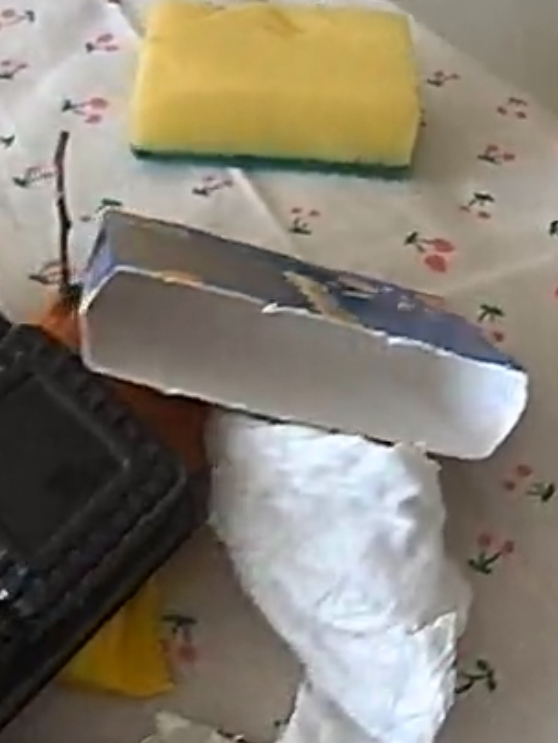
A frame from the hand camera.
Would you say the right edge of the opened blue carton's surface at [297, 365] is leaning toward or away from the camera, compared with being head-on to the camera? away from the camera
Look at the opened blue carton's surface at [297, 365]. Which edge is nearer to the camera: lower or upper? the upper edge
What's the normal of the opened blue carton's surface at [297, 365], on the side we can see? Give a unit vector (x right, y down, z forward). x=0.20, y=0.29, z=-0.93
